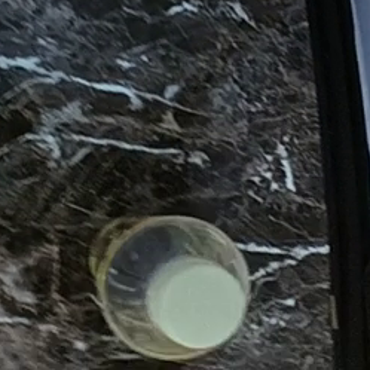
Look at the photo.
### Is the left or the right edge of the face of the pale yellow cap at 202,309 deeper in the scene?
The right edge

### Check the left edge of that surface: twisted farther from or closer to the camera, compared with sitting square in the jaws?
Closer to the camera

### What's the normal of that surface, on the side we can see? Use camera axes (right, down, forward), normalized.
[0.18, -0.18, -0.97]

